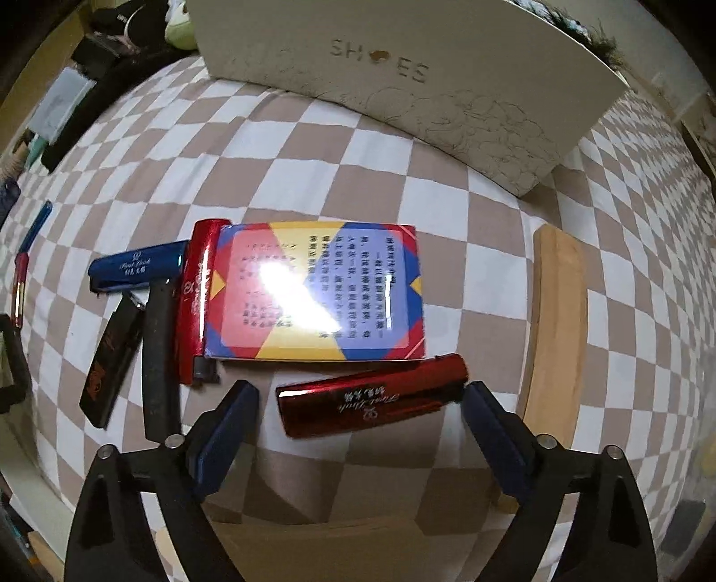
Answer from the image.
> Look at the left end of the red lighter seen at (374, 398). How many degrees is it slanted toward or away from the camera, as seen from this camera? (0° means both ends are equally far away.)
10° toward.
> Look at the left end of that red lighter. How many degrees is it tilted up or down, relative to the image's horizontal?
12° down.
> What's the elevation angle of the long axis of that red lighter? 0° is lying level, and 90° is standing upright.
2°.
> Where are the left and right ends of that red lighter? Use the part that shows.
(279, 415) and (467, 373)
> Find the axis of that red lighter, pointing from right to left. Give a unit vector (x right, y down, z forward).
[-0.97, 0.15, -0.16]
